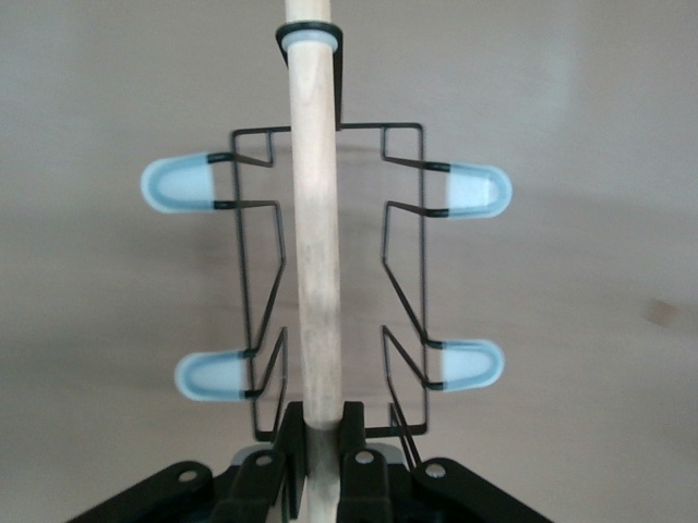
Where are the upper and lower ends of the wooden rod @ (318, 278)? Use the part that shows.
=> (311, 42) and (326, 522)
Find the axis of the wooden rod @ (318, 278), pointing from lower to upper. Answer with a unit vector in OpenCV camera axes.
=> x=-0.02, y=-0.99, z=-0.11
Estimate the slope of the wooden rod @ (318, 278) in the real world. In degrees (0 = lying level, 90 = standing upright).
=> 4 degrees.
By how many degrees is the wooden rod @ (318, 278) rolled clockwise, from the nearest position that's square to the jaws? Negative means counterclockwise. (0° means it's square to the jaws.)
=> 0
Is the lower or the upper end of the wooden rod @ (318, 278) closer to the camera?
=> The upper end.
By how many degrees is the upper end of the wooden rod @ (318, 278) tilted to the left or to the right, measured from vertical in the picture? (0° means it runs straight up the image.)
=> To the left by 2 degrees.
